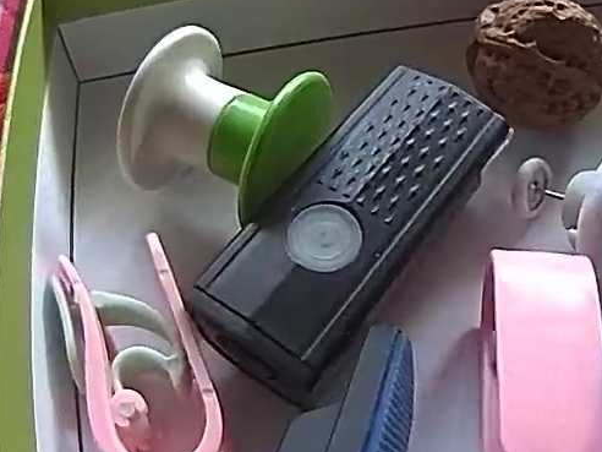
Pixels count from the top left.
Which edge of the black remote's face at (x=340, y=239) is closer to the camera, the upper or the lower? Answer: Lower
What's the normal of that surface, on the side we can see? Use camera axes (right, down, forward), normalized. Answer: [-0.05, -0.52, -0.85]
